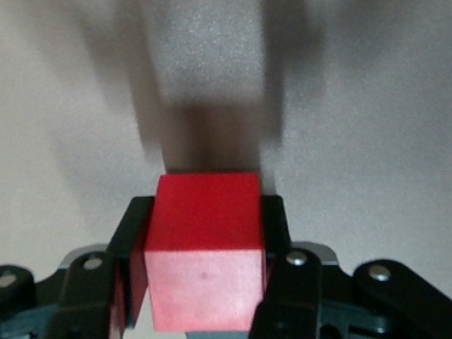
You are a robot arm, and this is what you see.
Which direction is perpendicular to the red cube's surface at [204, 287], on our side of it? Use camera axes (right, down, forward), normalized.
[-0.05, 0.57, -0.82]
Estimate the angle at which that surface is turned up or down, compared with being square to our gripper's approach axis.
down by 14°
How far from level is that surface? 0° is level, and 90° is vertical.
11°
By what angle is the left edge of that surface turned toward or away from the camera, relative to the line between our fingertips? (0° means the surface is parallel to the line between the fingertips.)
away by 2°
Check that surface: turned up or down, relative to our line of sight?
down
